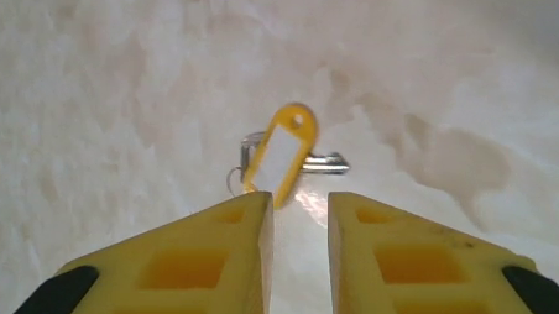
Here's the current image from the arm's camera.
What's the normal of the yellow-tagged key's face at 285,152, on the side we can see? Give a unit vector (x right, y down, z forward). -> [-0.61, 0.04, -0.79]
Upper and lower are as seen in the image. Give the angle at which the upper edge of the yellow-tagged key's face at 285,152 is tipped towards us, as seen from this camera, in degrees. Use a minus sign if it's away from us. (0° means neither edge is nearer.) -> 3
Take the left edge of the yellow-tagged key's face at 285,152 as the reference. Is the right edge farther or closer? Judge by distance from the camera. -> Closer
